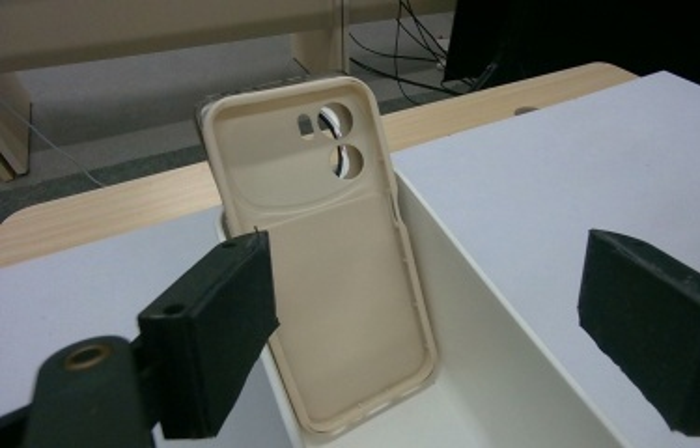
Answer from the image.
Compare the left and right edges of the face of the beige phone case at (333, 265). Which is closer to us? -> Left.
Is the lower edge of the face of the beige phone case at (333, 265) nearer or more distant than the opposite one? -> More distant.
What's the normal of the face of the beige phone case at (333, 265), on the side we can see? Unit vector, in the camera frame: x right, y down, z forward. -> (0.30, 0.09, -0.95)
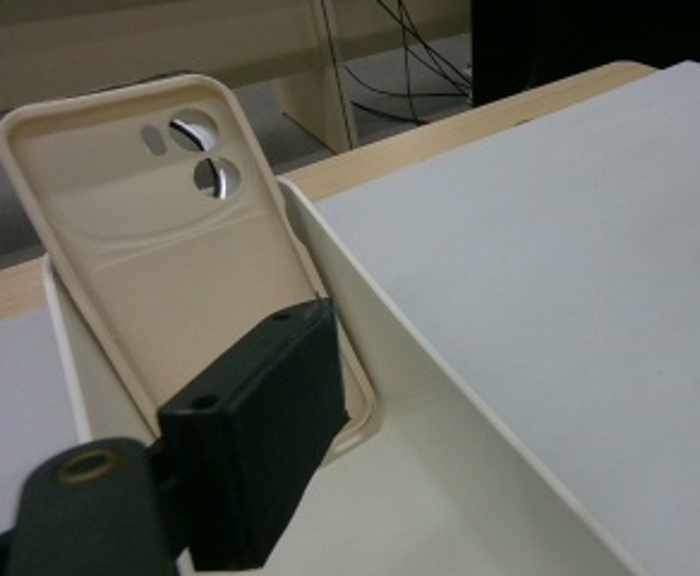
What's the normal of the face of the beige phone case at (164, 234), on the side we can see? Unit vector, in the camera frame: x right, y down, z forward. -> (0.23, -0.04, -0.97)
